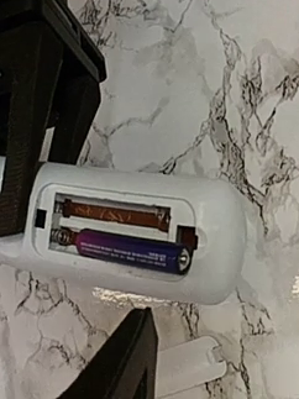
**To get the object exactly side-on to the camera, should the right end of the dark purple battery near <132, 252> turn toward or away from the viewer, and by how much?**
turn it 24 degrees away from the viewer

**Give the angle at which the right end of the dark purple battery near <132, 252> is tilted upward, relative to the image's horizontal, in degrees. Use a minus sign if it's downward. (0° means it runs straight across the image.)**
-10

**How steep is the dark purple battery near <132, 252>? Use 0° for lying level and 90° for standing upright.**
3 degrees

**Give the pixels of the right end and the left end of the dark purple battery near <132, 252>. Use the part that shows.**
<190, 261> and <74, 240>

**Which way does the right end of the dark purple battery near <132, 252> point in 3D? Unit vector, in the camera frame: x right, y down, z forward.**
(0.92, 0.11, -0.39)

